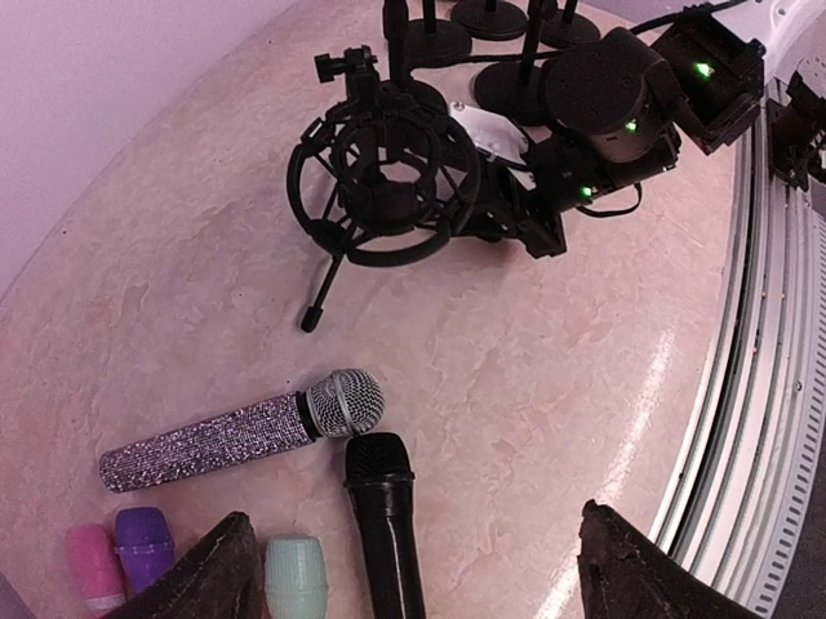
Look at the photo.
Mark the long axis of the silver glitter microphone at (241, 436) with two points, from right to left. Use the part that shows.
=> (381, 390) and (100, 477)
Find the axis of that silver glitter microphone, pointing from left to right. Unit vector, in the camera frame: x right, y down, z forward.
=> x=0.94, y=-0.33, z=0.07
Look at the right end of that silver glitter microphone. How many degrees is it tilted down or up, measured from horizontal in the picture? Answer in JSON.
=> {"direction": "up", "degrees": 17}
